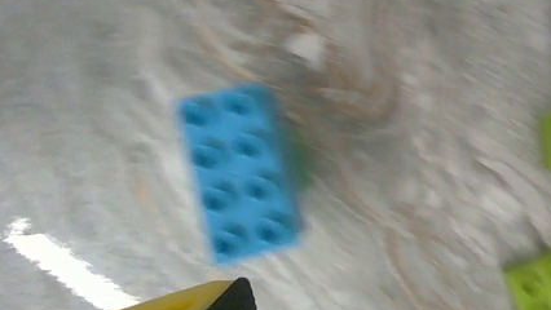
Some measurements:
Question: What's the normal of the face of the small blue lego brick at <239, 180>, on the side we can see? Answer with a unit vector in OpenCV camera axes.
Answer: (-0.20, 0.01, -0.98)

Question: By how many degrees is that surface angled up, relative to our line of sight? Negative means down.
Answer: -3

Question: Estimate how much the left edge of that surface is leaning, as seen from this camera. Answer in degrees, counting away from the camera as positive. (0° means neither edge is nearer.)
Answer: 15

